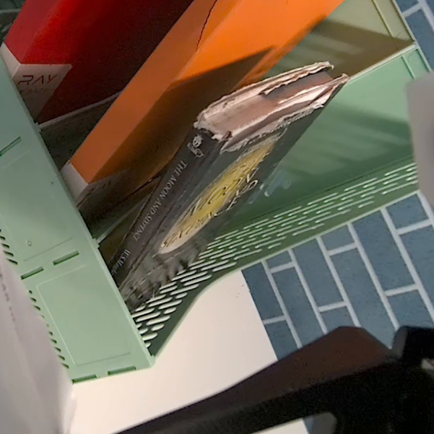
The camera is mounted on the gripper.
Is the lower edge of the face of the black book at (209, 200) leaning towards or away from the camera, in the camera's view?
Away from the camera.

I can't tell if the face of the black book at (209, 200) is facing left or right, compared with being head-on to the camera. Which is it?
Right.

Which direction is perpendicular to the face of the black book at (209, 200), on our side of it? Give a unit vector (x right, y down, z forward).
x=0.68, y=0.71, z=-0.18

